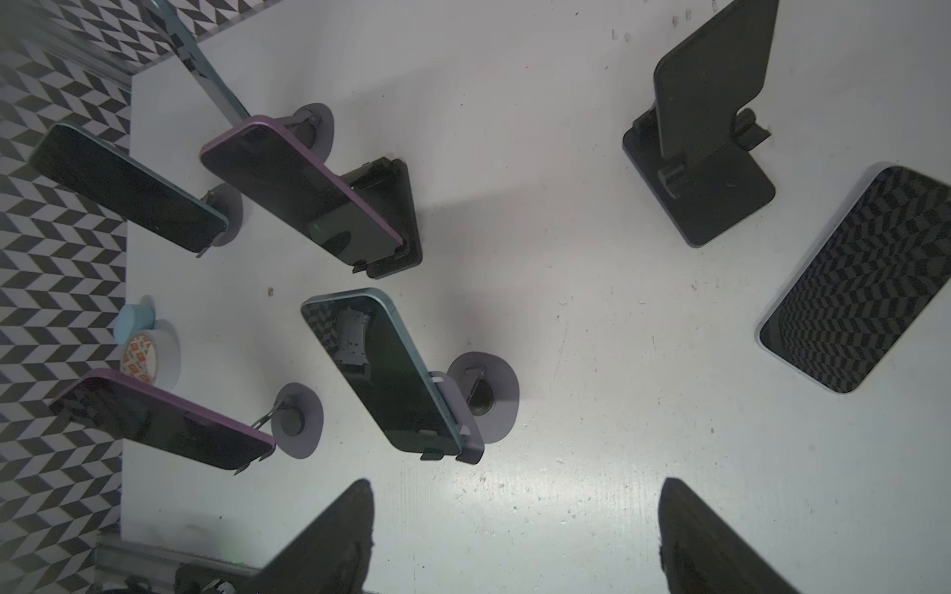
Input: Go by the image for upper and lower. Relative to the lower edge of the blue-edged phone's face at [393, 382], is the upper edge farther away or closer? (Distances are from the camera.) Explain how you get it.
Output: Normal (right, down, forward): x=-0.32, y=0.52, z=-0.79
Result: closer
